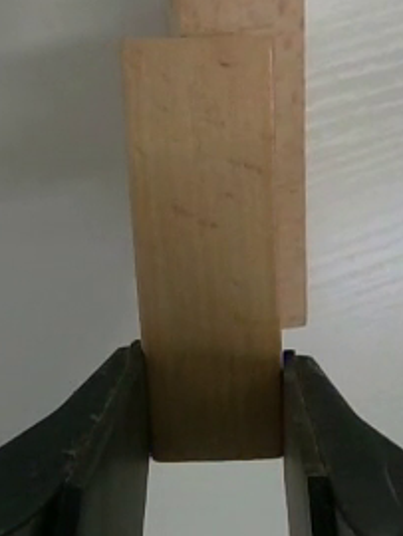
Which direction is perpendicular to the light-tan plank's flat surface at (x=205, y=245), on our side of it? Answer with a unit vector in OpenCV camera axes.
(-0.05, 0.25, -0.97)
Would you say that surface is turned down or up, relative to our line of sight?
down
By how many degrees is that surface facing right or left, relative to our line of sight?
3° left
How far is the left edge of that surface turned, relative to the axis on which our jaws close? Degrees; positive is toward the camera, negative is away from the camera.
0
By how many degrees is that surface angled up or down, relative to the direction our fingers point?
35° up
